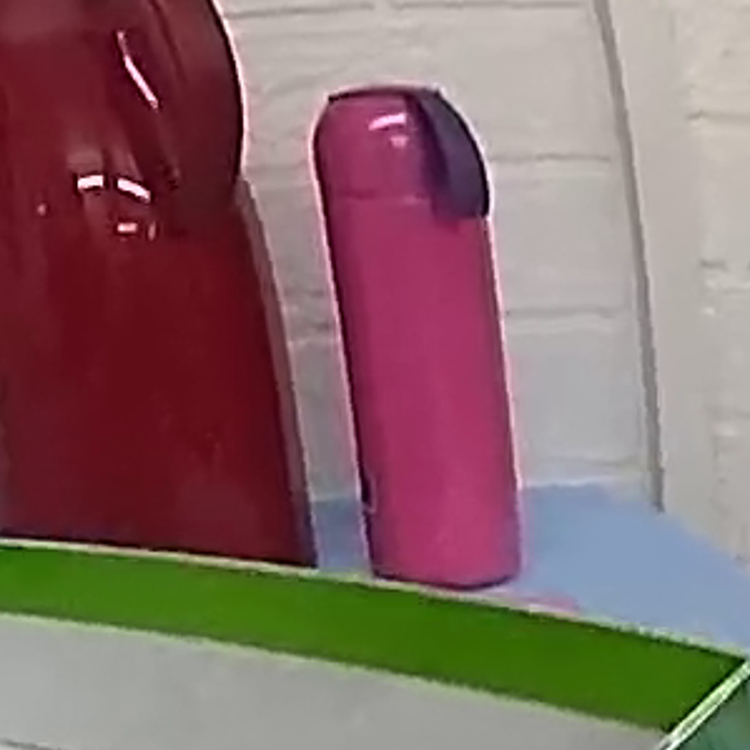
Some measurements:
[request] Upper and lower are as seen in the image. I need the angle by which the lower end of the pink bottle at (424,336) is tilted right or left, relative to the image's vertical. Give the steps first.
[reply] Ends: lower (449,588); upper (385,88)
Result: right by 7°
